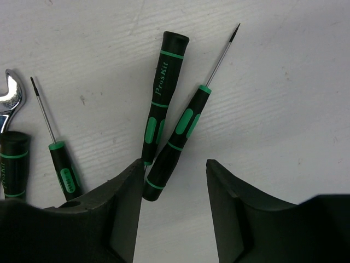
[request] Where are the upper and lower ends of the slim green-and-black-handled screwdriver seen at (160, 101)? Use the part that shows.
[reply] (176, 33) and (146, 165)
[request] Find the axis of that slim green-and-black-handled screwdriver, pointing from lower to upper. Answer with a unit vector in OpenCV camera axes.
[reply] x=0.24, y=-0.91, z=-0.34
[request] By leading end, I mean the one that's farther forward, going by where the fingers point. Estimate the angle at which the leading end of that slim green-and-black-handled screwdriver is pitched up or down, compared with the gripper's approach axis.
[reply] 63° up
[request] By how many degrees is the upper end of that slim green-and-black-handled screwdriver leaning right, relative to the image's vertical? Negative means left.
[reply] 13
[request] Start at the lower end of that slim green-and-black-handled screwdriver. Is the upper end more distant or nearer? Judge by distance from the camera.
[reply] Nearer
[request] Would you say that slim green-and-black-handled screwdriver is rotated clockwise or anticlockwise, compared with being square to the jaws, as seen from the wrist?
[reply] Clockwise
